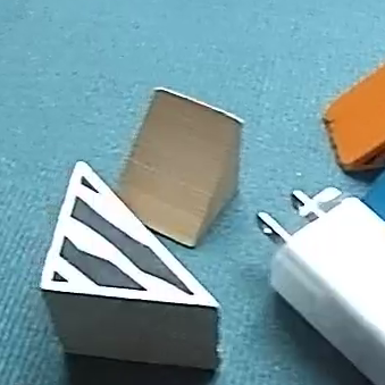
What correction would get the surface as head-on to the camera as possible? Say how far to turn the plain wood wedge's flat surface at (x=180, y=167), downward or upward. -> Turn it down by 3 deg
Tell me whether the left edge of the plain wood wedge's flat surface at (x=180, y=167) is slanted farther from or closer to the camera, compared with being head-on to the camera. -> Farther
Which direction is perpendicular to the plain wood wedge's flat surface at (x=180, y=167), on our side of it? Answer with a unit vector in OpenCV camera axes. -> [-0.37, -0.01, -0.93]
